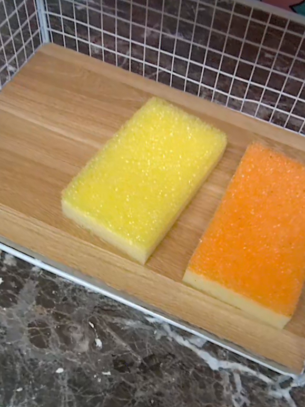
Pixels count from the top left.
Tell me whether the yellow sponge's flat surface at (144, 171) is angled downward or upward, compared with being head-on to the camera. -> Up
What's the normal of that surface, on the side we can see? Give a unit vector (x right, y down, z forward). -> (0.09, -0.65, -0.75)
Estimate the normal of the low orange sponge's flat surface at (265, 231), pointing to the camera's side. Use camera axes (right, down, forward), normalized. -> (0.06, -0.66, -0.75)
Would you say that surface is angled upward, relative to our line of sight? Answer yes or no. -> Yes
